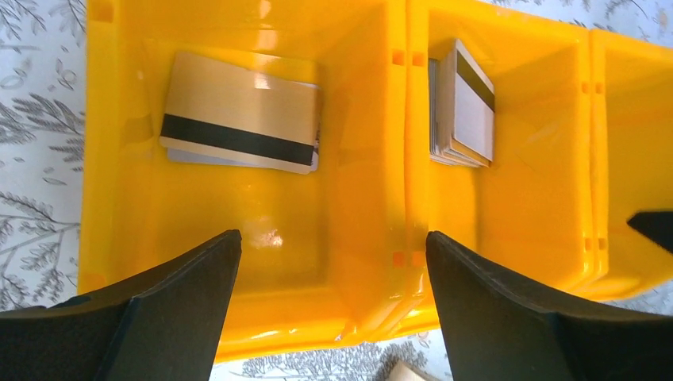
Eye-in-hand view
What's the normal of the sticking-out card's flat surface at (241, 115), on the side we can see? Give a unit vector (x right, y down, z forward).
x=0.37, y=-0.02, z=-0.93
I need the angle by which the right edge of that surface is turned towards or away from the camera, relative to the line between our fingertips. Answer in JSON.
{"direction": "away", "degrees": 22}
